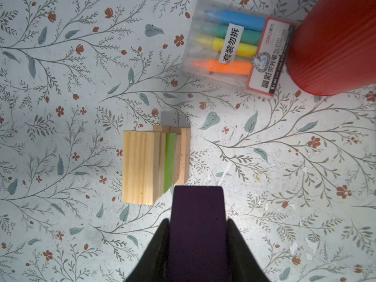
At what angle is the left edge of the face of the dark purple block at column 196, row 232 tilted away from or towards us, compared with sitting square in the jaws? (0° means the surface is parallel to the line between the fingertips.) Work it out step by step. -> Normal (right, down, forward): [-0.04, -0.57, -0.82]
Line between the fingertips: [1.00, 0.00, -0.06]
Result: 1 degree towards.
